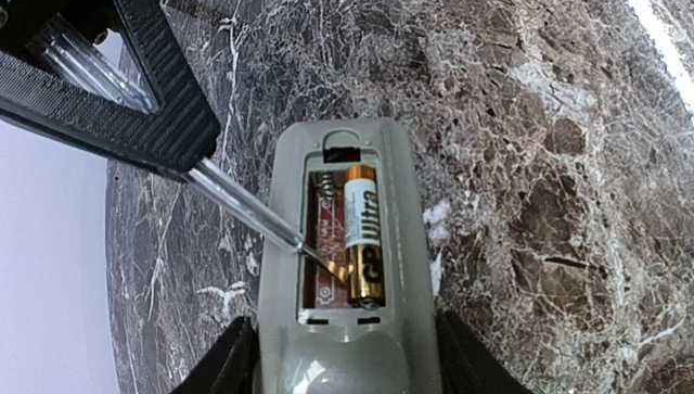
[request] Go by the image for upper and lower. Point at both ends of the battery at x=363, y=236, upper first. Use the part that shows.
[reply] x=359, y=165 and x=366, y=308
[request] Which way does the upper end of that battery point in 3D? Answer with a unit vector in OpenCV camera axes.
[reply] [-0.02, -0.87, 0.49]
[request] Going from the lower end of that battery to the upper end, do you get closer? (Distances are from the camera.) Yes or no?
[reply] No
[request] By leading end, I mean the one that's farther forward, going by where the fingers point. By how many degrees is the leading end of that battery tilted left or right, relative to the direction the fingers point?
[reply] 0°
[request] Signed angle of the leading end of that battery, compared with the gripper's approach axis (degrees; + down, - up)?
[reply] -27
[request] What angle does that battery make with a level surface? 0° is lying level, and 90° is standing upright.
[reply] 17°
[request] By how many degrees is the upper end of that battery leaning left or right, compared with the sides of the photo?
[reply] 3° left
